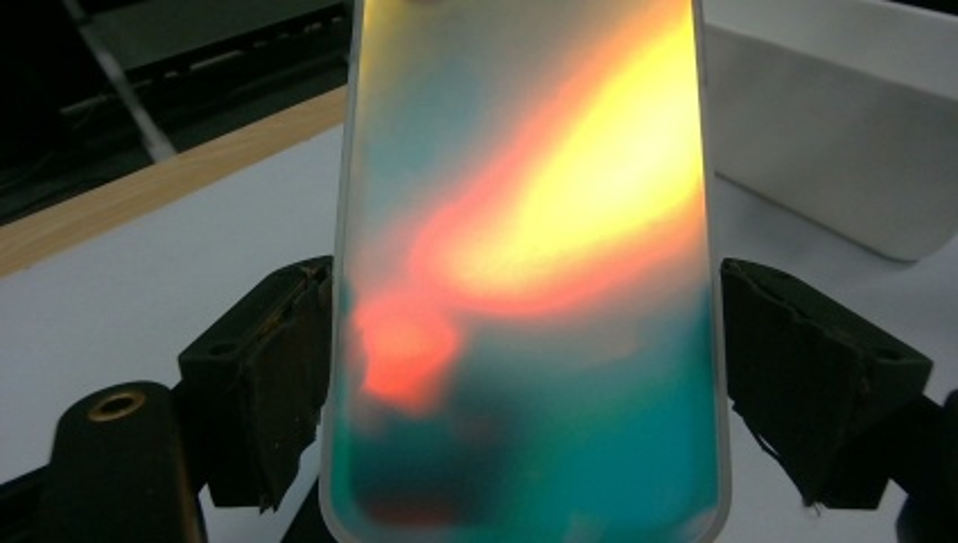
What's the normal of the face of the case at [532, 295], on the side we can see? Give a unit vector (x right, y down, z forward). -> [0.00, -0.13, -0.99]
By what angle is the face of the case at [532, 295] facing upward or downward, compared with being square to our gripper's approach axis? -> Up by 25 degrees.
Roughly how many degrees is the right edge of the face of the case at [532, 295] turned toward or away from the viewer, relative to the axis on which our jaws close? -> 0 degrees.
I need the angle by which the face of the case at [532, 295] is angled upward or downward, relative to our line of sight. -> Up by 5 degrees.
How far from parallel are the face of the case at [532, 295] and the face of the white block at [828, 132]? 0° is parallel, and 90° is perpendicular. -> 74 degrees.
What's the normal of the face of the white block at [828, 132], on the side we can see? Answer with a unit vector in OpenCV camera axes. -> [-0.76, 0.55, -0.35]
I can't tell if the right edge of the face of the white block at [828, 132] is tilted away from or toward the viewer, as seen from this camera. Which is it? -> Toward.
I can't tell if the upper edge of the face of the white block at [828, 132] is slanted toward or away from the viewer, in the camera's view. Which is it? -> Toward.
